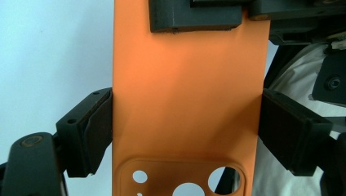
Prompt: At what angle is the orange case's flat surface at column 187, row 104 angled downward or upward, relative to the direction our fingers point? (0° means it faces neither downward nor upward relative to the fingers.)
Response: 11° upward.

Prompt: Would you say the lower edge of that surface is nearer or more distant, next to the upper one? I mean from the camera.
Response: More distant.

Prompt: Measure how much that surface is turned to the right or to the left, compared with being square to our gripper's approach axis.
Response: 2° to the left.

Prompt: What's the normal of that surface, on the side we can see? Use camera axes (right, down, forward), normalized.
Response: [-0.03, 0.11, -0.99]

